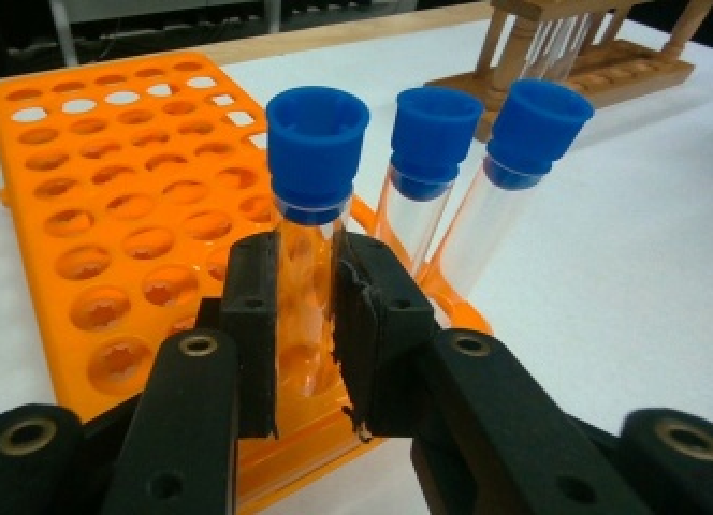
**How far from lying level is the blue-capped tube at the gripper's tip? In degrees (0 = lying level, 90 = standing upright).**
81°

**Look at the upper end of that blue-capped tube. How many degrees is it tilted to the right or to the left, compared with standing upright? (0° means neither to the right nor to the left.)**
4° left

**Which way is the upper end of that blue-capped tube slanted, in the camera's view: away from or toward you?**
Toward

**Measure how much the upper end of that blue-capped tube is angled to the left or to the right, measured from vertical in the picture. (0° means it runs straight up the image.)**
3° right

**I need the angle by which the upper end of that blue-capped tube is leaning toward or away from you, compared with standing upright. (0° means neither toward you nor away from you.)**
7° away

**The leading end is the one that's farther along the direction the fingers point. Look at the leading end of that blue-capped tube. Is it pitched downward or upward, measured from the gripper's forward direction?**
Down

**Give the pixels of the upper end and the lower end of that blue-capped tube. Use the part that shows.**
(318, 86) and (301, 395)

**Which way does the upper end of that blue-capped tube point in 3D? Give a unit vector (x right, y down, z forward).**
(0.10, -0.80, -0.59)

